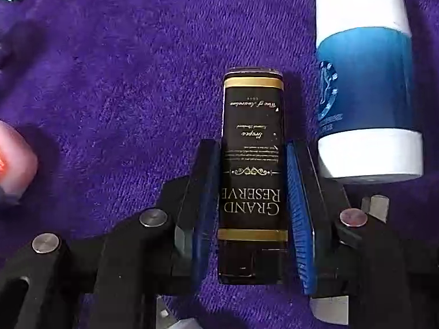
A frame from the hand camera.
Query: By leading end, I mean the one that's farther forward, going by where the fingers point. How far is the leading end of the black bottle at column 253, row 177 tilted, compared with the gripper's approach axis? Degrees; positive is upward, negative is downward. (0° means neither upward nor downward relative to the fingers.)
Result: 49
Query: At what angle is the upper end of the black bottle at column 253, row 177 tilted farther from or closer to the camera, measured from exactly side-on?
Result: Farther from the camera by 8 degrees
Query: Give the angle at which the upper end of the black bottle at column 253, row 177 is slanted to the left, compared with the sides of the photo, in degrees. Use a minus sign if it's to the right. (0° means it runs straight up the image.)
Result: -1
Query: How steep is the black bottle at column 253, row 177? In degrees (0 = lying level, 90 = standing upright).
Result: 3 degrees
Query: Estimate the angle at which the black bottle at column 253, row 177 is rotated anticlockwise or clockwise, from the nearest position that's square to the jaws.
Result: Clockwise by 1 degree
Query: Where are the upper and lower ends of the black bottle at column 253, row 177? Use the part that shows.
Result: column 254, row 68 and column 252, row 284
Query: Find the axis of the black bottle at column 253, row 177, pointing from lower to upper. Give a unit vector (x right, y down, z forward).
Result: [0.04, -0.99, 0.16]
